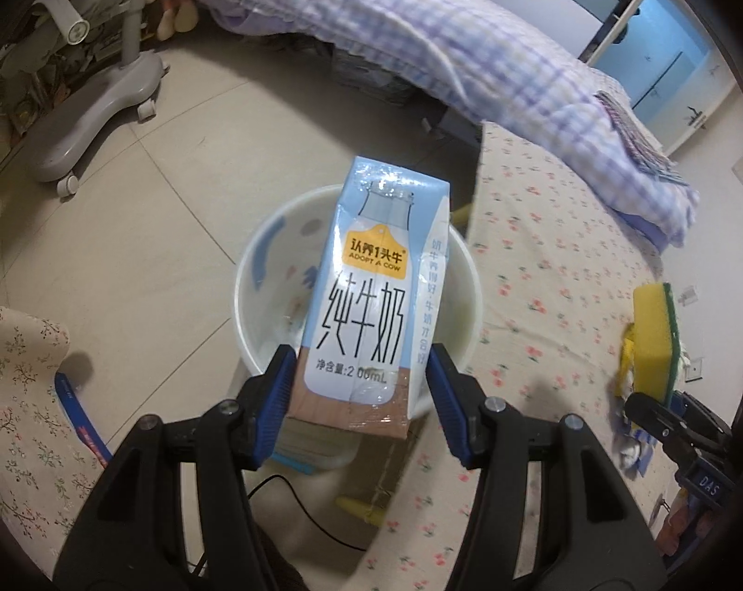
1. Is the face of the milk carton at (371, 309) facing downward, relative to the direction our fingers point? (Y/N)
N
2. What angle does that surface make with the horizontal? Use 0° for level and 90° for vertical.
7°
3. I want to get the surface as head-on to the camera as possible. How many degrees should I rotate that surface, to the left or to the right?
turn it 12° to the left
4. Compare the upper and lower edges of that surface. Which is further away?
the upper edge
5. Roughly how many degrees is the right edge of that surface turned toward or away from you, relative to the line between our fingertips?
9° away from me
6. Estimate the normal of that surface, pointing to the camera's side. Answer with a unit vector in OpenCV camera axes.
x=0.20, y=-0.21, z=-0.96
